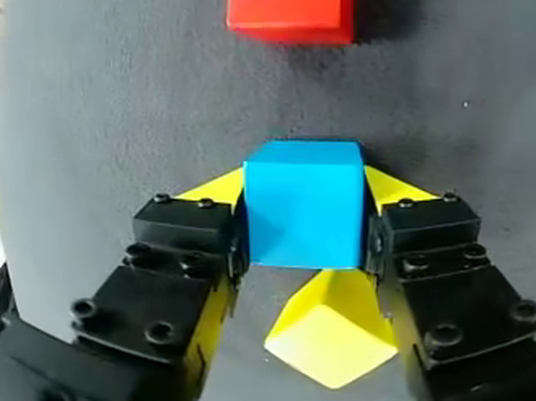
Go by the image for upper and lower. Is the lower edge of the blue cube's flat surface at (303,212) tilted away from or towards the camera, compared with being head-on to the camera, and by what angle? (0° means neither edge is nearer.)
23° away from the camera
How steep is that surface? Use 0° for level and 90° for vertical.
10°
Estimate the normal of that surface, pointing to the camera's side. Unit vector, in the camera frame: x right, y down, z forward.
x=-0.18, y=0.35, z=-0.92
